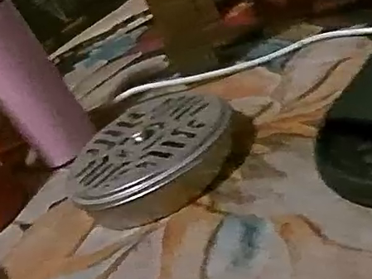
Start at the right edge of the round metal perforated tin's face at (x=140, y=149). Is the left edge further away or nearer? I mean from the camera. Further away.
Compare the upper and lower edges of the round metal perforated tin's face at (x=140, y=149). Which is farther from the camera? The upper edge.
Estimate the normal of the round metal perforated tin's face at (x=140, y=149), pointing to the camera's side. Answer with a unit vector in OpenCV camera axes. [-0.40, -0.78, -0.48]
